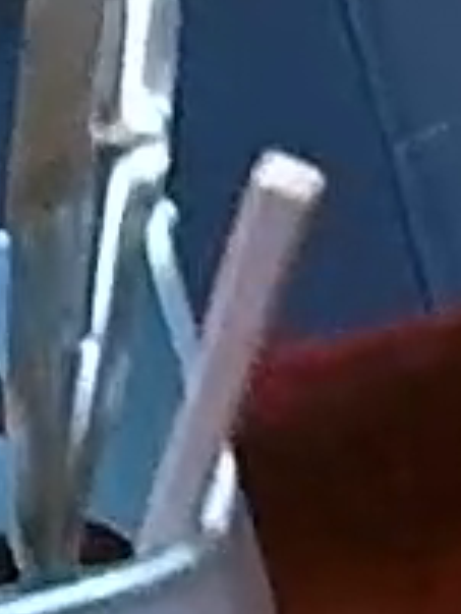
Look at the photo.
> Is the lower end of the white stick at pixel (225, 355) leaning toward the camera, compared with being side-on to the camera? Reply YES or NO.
NO
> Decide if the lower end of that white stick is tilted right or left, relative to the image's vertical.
left
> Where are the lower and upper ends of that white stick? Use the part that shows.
(159, 556) and (292, 156)
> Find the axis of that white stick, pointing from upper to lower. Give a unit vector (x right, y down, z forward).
[-0.24, 0.75, 0.62]
